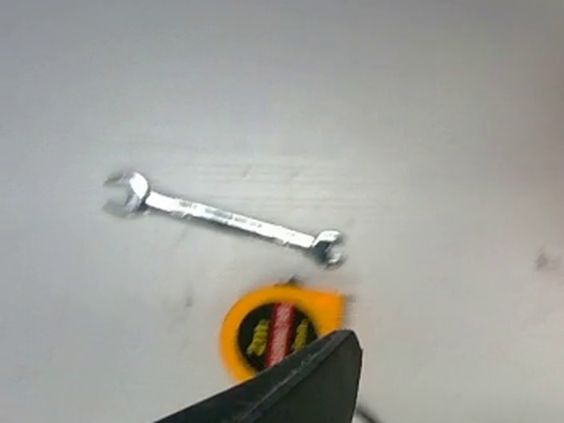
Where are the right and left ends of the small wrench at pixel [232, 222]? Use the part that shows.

[345, 253] and [103, 187]

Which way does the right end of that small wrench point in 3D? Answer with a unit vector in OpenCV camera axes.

(0.95, 0.26, -0.17)

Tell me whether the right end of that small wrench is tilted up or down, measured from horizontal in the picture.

Down

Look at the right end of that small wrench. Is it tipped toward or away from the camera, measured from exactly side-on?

Toward the camera

